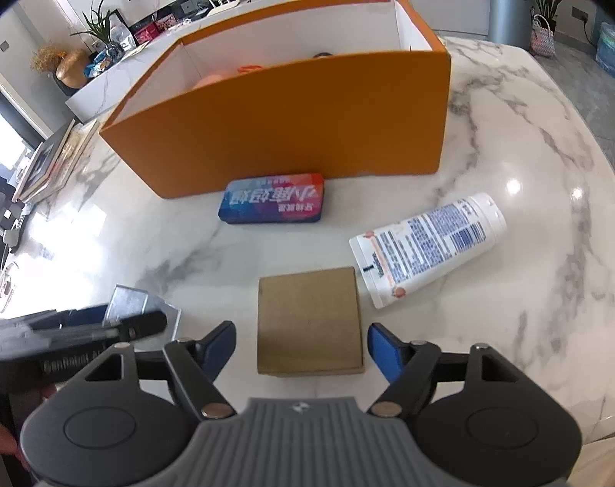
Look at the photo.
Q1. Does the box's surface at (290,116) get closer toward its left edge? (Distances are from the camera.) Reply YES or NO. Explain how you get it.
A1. Normal (right, down, forward): x=-0.08, y=0.89, z=-0.46
Result: NO

